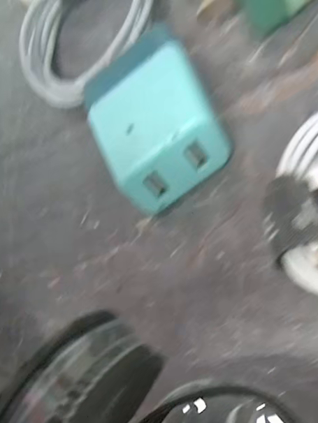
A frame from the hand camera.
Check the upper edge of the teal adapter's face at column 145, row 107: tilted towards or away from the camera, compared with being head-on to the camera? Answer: away from the camera
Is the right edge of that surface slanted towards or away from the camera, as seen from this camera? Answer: towards the camera
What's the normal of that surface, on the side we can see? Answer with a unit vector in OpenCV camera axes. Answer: (-0.46, -0.42, -0.78)
